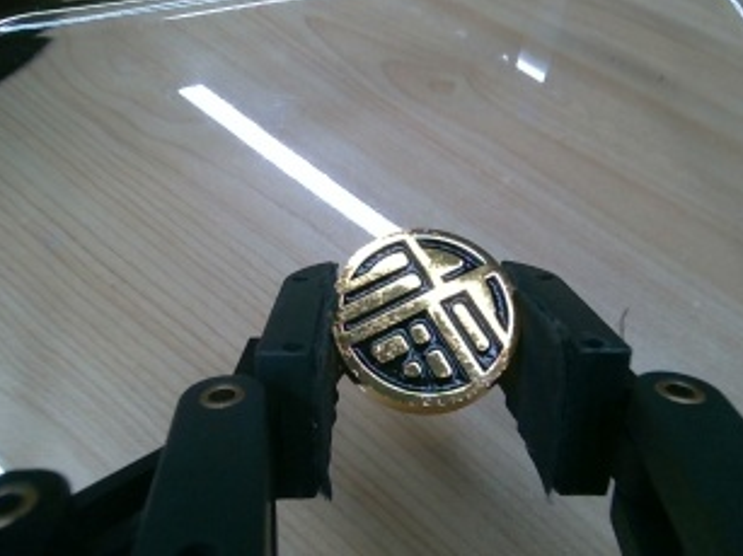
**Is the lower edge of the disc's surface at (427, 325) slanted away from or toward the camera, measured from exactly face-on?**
toward

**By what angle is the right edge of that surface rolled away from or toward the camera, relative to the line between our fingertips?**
6 deg toward

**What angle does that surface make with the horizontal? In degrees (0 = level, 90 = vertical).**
6 deg

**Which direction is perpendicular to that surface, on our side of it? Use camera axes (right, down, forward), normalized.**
x=-0.10, y=-0.48, z=-0.87

